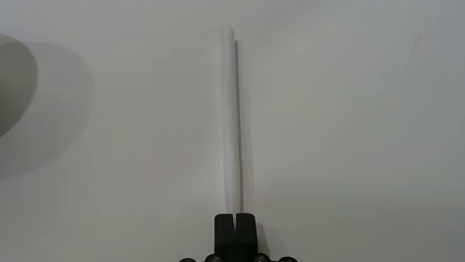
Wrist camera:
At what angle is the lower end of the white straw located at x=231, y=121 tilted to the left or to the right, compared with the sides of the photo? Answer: 2° to the right
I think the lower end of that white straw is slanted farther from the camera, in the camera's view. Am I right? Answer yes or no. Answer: no
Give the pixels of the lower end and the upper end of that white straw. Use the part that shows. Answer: x=234, y=213 and x=229, y=28
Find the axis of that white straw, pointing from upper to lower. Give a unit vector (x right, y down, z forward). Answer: x=0.02, y=0.86, z=-0.52
